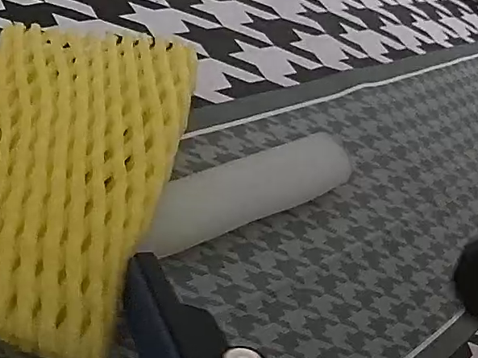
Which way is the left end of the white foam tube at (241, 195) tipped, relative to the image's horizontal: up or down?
Down
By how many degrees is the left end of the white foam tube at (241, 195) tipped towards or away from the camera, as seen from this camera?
34 degrees towards the camera
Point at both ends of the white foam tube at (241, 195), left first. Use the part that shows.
(132, 239) and (346, 147)
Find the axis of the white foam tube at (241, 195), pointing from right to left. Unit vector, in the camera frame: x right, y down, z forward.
(-0.79, 0.31, -0.53)
